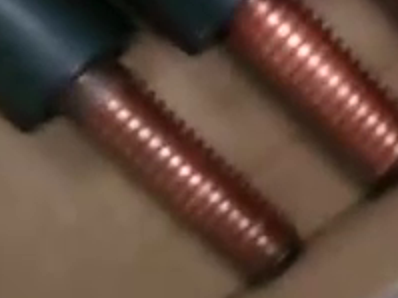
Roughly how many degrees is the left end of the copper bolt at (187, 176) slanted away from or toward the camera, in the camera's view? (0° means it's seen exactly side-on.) Toward the camera by 5 degrees.
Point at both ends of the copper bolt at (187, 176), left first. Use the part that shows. (76, 77) and (288, 266)
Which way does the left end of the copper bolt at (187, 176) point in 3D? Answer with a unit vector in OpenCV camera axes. (-0.72, -0.69, -0.07)
